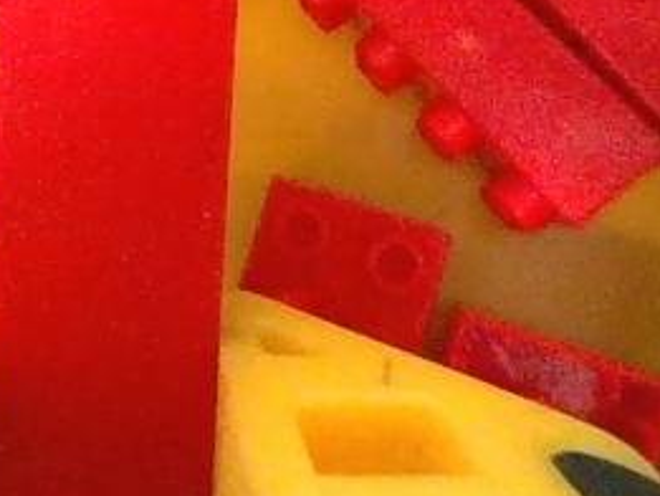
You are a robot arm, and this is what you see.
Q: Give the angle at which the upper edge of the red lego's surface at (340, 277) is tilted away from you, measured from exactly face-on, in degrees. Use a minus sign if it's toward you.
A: -2
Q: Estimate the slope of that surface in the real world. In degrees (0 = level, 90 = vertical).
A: 2 deg
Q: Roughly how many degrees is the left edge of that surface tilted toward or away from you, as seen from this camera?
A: 2 deg away
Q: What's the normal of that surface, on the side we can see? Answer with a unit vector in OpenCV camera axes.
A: x=-0.05, y=0.01, z=-1.00
